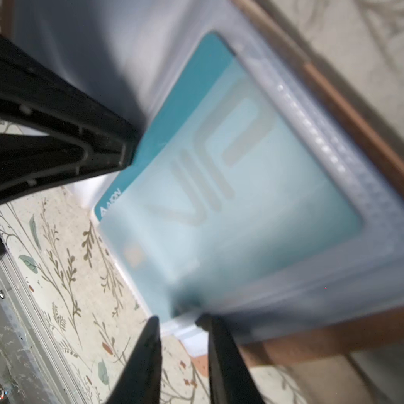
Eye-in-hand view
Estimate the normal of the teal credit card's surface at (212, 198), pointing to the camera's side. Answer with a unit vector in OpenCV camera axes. [-0.53, 0.36, -0.77]
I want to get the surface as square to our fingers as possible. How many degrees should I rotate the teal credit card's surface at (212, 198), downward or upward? Turn it down by 4 degrees.
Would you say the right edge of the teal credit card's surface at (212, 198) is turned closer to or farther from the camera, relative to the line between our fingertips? Closer.
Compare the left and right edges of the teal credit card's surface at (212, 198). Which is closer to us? Right.
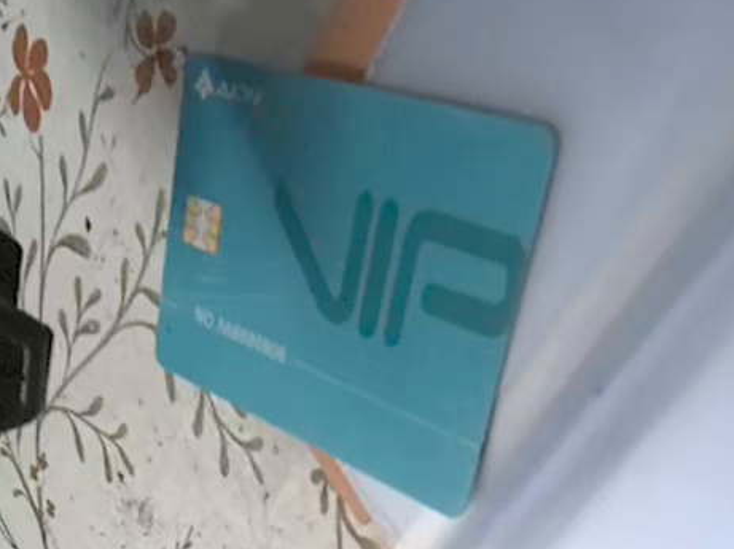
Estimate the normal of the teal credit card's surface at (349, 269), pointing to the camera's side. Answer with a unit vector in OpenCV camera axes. [-0.66, -0.08, -0.75]
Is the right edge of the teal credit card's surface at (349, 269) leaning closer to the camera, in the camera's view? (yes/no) Yes.
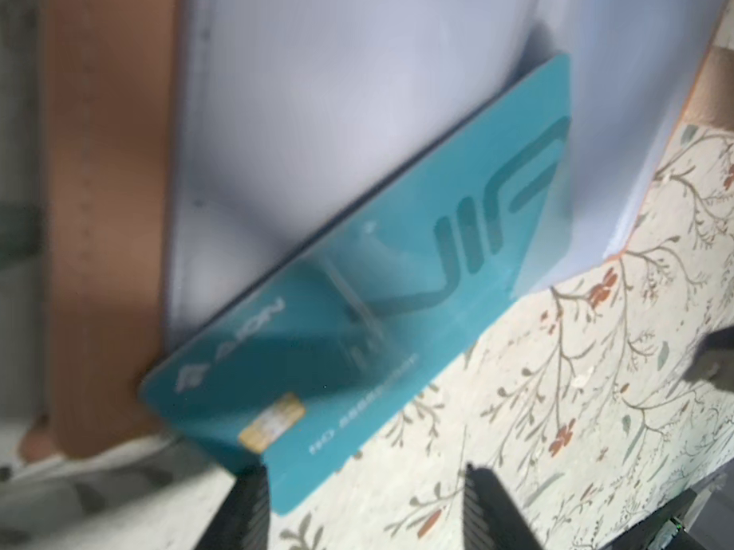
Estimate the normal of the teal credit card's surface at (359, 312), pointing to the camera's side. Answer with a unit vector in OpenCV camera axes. [0.57, 0.49, -0.66]
